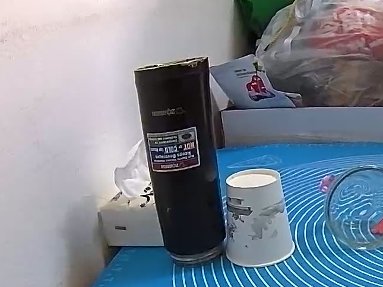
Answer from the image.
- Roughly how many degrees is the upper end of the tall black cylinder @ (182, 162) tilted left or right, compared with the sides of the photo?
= 6 degrees left
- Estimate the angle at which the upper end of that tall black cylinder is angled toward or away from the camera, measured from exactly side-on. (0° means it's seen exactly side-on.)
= 16 degrees toward the camera
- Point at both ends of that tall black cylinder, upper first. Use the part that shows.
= (175, 60) and (196, 264)
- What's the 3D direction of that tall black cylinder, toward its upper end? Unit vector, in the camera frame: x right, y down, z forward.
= x=-0.11, y=-0.97, z=-0.23
